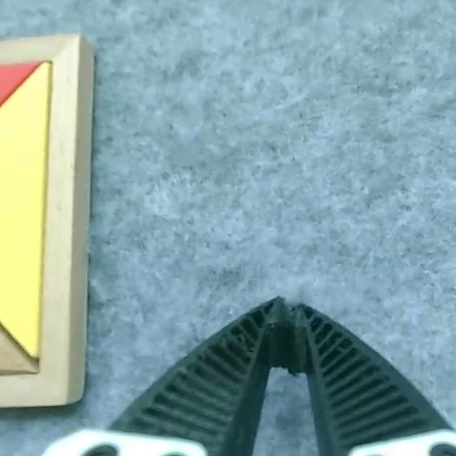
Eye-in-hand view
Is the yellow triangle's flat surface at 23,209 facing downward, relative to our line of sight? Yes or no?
No.
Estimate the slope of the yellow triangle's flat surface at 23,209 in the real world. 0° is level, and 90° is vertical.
1°.
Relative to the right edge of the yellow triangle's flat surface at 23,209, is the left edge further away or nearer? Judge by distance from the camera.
Further away.
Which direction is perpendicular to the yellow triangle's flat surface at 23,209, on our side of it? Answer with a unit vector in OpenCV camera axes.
(-0.26, -0.15, -0.95)
